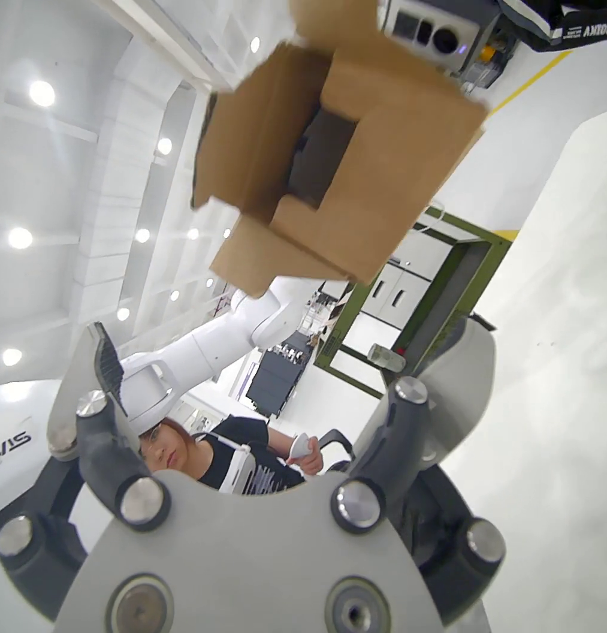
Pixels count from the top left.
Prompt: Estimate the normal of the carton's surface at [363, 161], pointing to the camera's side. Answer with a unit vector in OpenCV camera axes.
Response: (-0.24, 0.53, -0.81)

